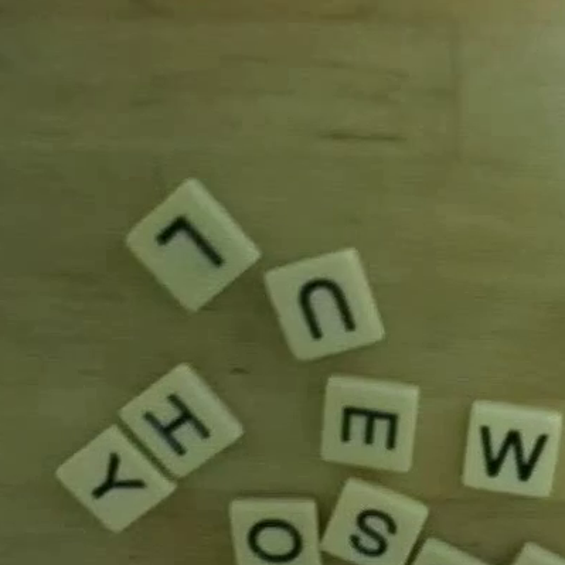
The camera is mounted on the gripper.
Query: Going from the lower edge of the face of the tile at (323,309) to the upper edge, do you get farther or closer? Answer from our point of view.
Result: closer
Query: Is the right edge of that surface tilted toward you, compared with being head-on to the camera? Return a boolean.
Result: true
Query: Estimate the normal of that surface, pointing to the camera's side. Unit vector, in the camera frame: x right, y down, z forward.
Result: x=-0.23, y=0.23, z=-0.94
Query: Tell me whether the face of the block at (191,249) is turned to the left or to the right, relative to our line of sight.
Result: to the left
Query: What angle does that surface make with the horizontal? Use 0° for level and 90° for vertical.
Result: 0 degrees
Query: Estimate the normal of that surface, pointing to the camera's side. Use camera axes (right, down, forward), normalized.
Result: x=-0.23, y=0.26, z=-0.94
